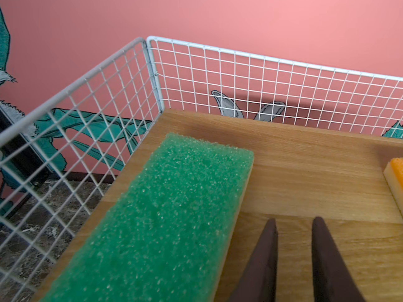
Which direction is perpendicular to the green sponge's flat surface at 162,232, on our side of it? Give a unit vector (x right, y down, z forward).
x=-0.06, y=-0.67, z=-0.74

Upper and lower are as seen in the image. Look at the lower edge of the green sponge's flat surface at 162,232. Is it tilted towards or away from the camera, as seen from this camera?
towards the camera

